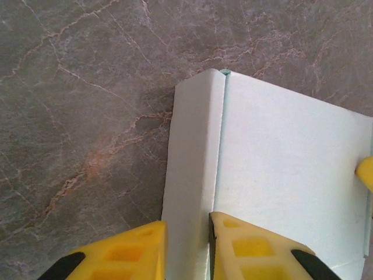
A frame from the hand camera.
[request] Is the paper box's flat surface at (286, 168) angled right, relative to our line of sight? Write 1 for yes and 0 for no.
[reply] 1
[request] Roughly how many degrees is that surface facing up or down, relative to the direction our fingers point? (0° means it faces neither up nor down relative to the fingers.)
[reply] up by 23 degrees
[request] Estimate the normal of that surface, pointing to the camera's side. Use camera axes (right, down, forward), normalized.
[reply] (0.51, 0.03, -0.86)
